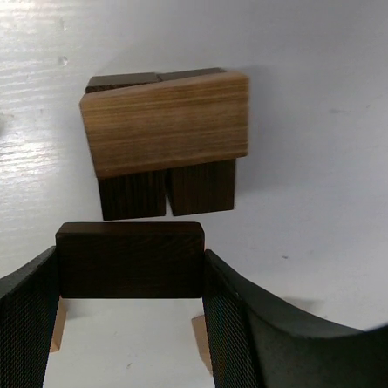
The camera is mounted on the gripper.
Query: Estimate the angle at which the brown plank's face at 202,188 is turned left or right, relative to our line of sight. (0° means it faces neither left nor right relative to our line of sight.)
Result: 14 deg right
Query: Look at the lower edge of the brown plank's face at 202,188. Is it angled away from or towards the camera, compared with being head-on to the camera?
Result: Away from the camera
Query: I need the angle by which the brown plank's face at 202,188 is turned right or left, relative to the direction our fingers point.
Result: 5 deg right
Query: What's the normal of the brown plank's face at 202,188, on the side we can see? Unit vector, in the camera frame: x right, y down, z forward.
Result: x=0.20, y=0.44, z=-0.88
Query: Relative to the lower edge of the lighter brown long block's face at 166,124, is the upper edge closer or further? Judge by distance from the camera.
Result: Closer
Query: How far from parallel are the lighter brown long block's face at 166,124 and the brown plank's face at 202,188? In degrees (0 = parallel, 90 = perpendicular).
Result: 1 deg
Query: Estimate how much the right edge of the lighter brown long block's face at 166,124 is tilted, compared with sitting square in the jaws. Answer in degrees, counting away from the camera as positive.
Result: 4
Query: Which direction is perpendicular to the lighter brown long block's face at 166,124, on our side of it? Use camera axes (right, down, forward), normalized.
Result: x=0.18, y=0.43, z=-0.88
